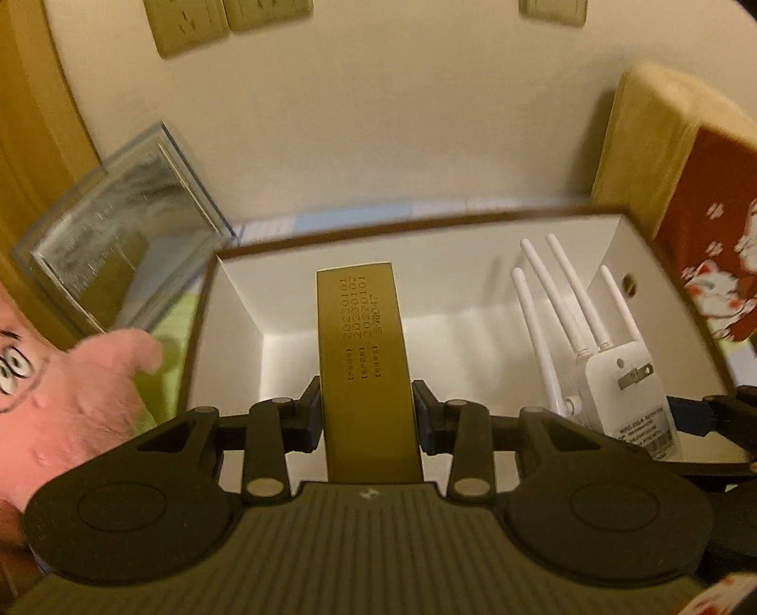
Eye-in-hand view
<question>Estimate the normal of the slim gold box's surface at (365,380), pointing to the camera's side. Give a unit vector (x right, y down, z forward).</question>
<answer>(-0.06, -0.44, -0.89)</answer>
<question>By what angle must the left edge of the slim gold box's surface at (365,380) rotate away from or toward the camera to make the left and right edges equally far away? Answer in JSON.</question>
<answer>{"turn": "toward", "degrees": 6}</answer>
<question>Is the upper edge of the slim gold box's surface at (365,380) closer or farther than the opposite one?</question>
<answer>Farther.</answer>
